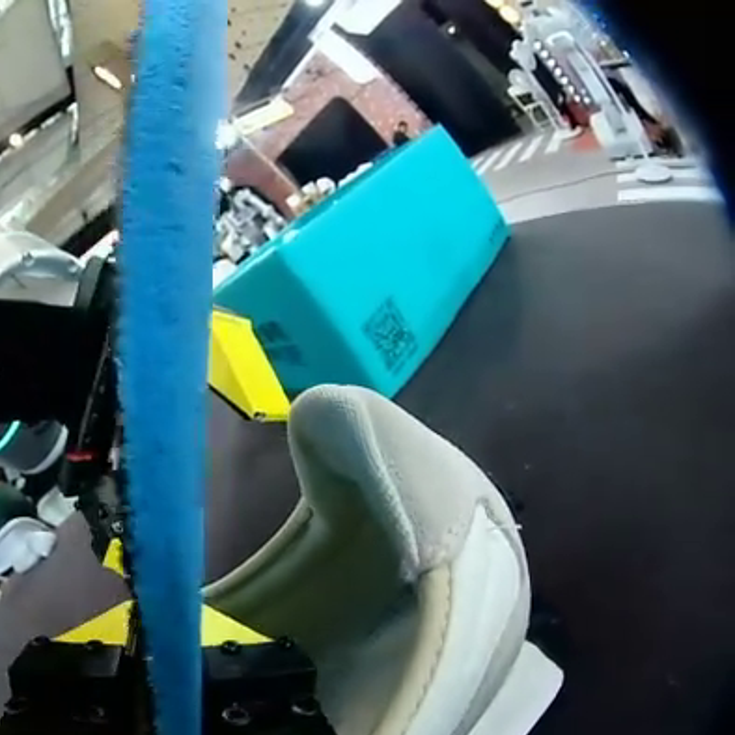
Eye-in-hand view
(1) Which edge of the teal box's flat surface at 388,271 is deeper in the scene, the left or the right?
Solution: Right
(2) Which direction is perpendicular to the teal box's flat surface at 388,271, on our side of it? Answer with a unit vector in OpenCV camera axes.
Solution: x=0.62, y=0.02, z=-0.79
